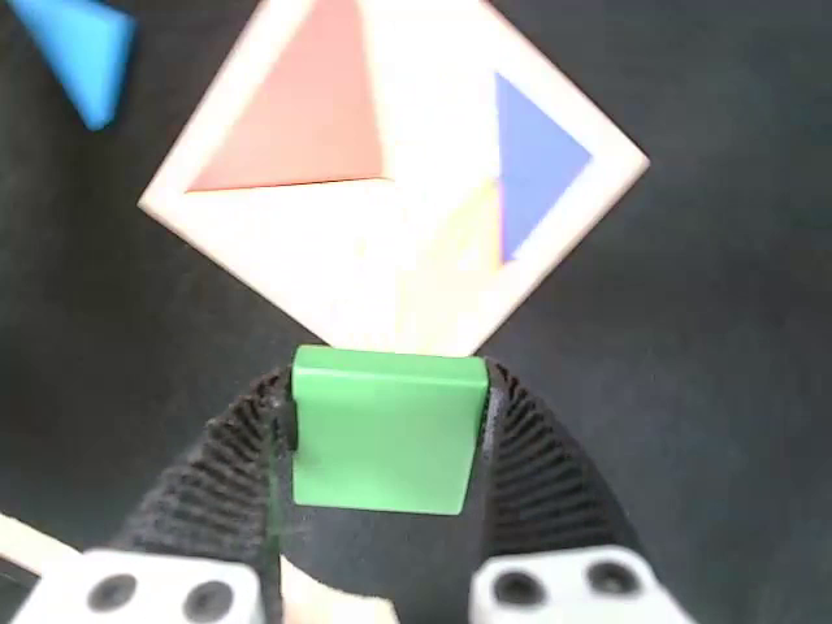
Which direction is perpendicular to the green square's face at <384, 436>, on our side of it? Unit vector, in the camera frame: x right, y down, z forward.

[0.02, 0.51, -0.86]

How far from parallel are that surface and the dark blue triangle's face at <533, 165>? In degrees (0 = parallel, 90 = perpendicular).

11 deg

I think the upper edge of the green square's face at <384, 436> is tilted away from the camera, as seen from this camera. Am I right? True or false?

false

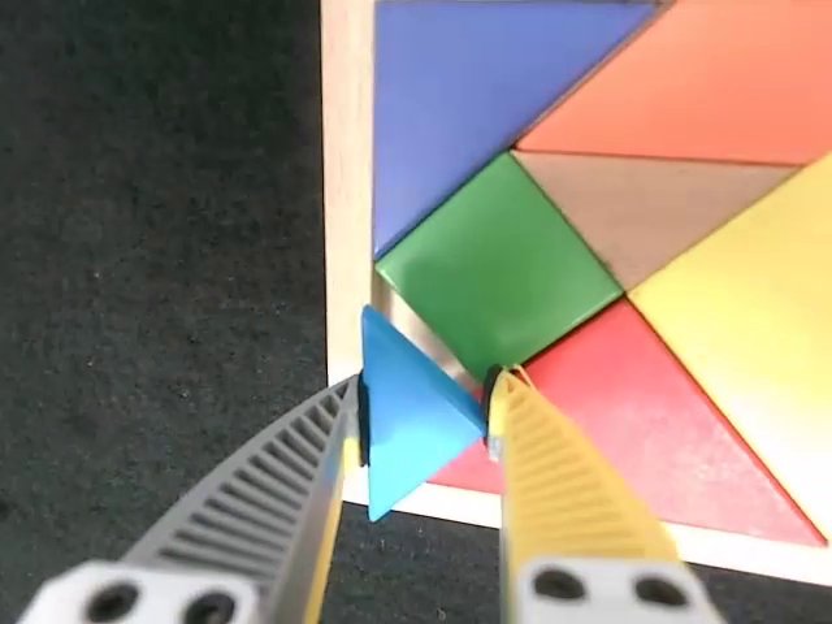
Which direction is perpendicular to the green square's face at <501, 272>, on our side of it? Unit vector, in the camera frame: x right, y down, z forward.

[-0.19, 0.33, -0.93]

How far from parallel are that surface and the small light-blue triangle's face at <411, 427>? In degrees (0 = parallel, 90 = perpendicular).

4 deg

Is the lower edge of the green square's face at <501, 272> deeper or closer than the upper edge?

deeper

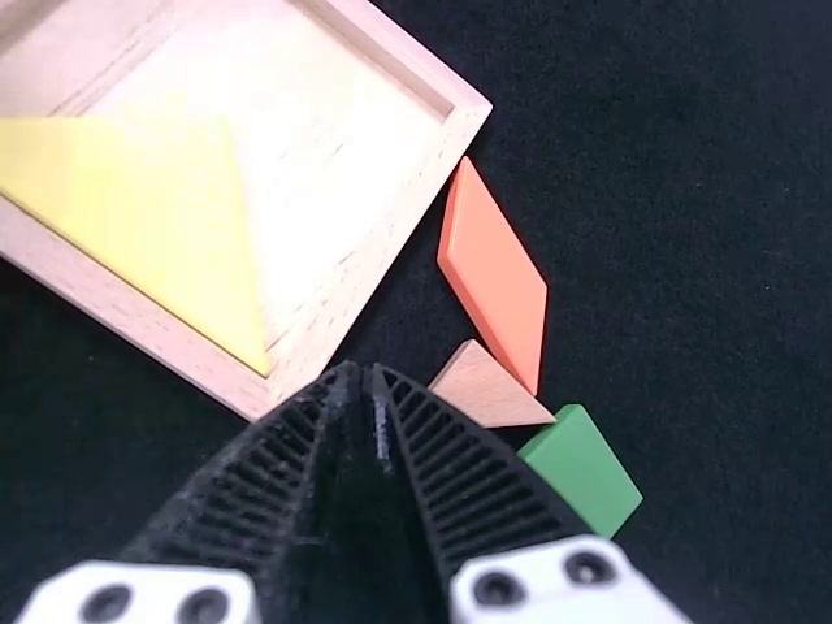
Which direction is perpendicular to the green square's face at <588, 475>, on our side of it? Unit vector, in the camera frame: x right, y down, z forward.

[0.37, -0.20, -0.91]

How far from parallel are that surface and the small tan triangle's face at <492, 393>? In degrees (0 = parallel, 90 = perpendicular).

2 deg

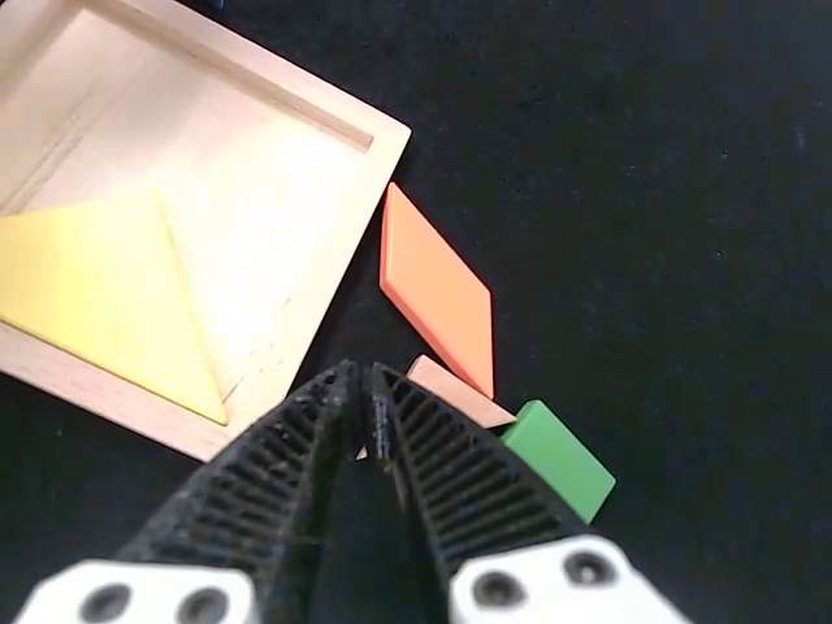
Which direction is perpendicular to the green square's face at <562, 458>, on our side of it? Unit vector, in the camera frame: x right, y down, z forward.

[0.30, -0.28, -0.91]

